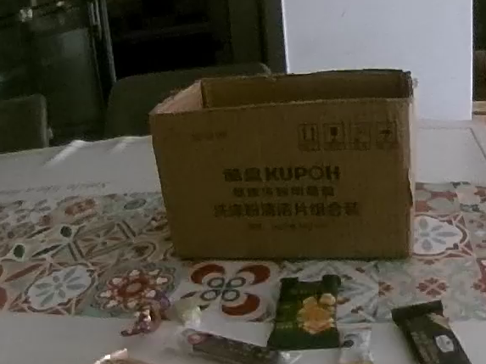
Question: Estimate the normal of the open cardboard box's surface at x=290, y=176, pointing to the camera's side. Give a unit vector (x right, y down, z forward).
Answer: x=-0.26, y=0.40, z=-0.88

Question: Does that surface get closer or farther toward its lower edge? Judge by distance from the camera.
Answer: Farther

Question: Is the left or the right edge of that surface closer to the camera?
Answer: The right edge

